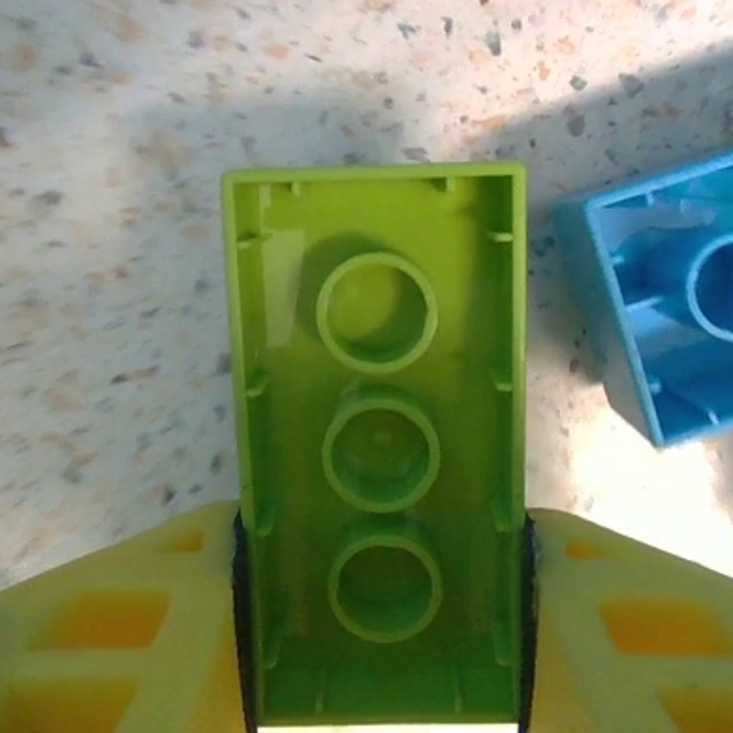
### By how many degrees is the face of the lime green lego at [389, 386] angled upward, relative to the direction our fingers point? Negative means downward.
20

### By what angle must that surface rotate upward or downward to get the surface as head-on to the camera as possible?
turn it 15° up

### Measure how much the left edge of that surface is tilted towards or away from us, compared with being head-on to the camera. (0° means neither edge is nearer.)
1° away

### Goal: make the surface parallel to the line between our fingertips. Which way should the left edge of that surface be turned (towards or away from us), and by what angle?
0°

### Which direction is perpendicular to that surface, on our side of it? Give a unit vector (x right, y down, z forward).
x=-0.04, y=0.23, z=-0.97

